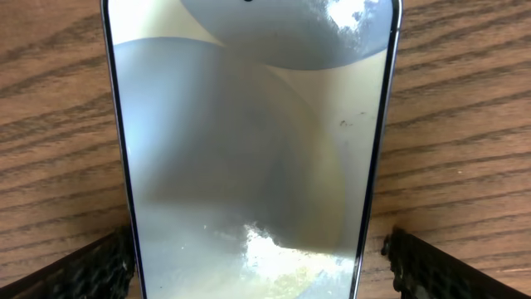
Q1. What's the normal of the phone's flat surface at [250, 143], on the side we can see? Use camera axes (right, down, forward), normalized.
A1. x=-0.01, y=0.29, z=-0.96

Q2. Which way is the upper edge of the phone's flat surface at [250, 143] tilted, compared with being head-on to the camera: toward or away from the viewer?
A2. Toward the viewer

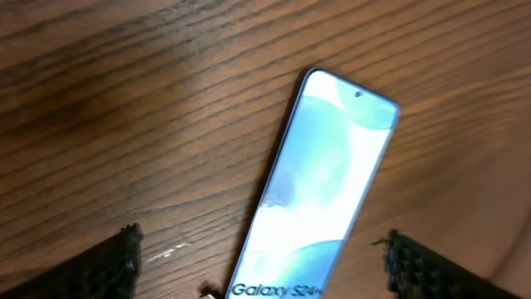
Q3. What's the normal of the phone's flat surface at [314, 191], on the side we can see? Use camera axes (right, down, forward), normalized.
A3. x=0.33, y=0.28, z=-0.90

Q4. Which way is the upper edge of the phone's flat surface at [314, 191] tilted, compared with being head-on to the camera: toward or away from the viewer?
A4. Toward the viewer

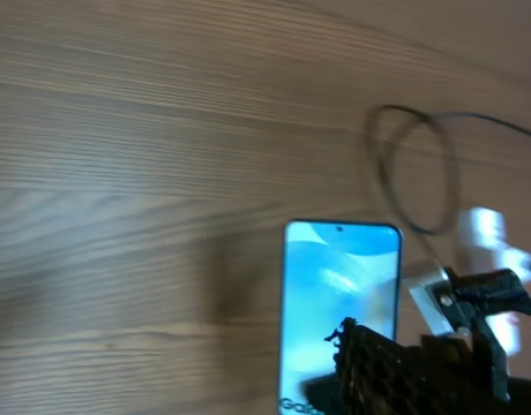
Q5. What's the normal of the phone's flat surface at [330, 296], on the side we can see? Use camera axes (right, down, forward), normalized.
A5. x=0.17, y=0.03, z=-0.98

